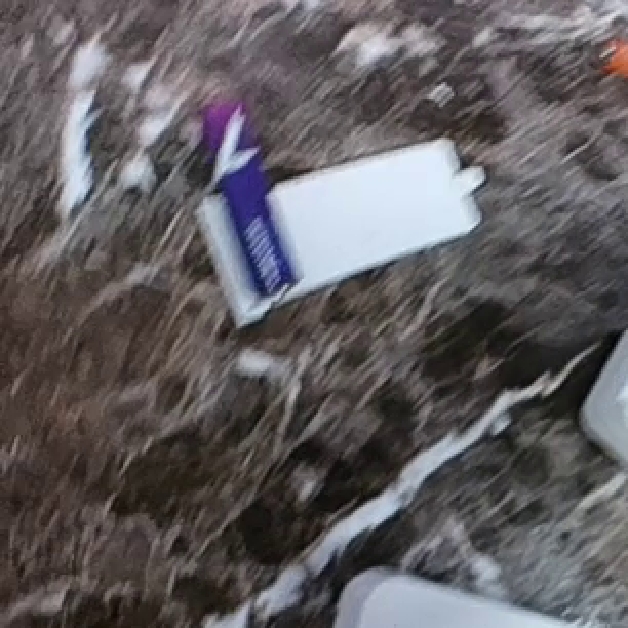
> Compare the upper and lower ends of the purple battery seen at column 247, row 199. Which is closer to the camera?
The lower end.
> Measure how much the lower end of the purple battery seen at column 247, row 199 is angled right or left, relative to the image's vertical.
Right by 16°.
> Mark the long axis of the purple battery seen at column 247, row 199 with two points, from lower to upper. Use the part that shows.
column 278, row 295 and column 220, row 101
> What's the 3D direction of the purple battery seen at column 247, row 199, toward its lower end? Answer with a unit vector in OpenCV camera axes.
[0.35, 0.93, -0.08]
